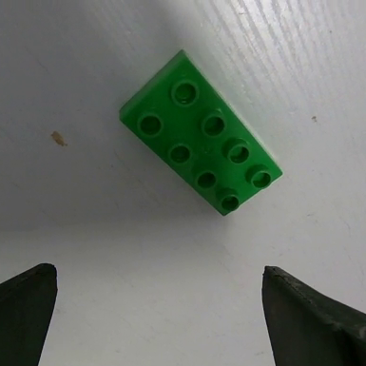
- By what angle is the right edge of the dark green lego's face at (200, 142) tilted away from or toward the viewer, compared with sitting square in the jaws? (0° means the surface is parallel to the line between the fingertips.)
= 7° away
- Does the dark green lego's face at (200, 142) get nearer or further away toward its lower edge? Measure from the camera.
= Further away
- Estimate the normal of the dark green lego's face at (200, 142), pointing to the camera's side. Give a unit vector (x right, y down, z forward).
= (0.15, 0.55, -0.82)
